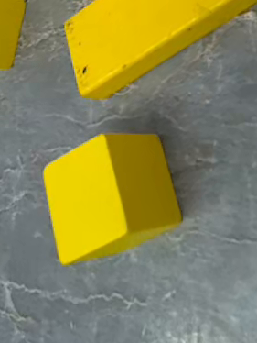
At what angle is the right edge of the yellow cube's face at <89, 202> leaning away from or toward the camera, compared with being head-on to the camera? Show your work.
Normal (right, down, forward): x=-0.60, y=0.01, z=-0.80
Result: 40° toward
